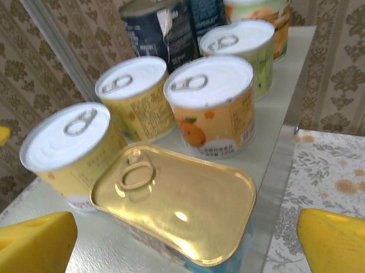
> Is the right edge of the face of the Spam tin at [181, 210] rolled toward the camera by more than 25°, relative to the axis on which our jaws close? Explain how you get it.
Normal (right, down, forward): [-0.25, -0.67, -0.70]
Line between the fingertips: [1.00, -0.02, -0.01]
Result: no
